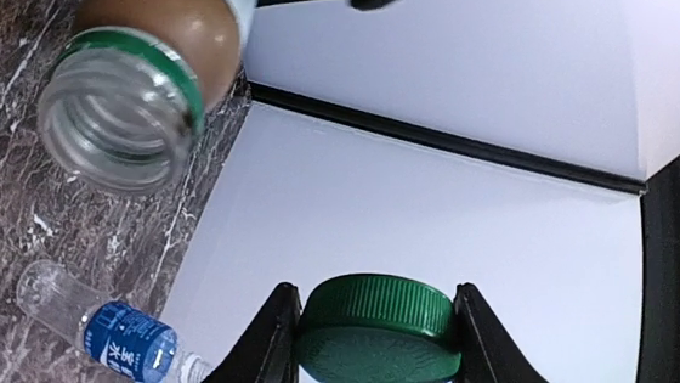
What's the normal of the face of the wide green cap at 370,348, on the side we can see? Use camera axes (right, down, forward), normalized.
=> x=-0.18, y=0.64, z=-0.75
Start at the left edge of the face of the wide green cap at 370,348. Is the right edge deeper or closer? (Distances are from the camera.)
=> Closer
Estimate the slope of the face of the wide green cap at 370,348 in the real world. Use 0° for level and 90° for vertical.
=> 86°
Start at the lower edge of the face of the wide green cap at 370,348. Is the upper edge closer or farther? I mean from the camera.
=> Closer
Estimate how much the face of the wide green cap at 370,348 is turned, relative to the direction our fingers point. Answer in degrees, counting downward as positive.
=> 1
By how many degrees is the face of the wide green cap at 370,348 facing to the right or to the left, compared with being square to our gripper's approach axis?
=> Left by 6°
